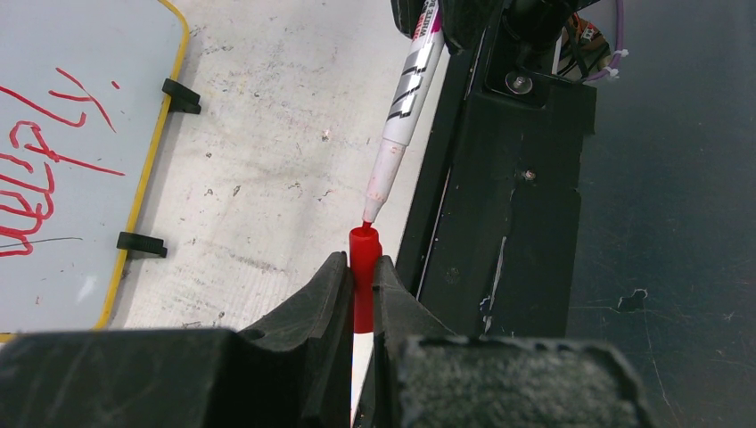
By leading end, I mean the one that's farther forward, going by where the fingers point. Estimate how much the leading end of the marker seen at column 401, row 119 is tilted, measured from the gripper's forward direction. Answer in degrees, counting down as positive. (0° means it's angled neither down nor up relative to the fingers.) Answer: -55
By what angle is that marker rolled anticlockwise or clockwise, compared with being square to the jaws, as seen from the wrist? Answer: 22 degrees clockwise
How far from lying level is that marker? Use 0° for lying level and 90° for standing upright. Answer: 34 degrees
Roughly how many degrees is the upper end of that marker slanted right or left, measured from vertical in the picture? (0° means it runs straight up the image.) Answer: 19 degrees right
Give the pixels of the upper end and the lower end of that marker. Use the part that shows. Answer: column 441, row 1 and column 367, row 222
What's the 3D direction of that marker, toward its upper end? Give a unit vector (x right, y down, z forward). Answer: x=0.31, y=-0.92, z=-0.24
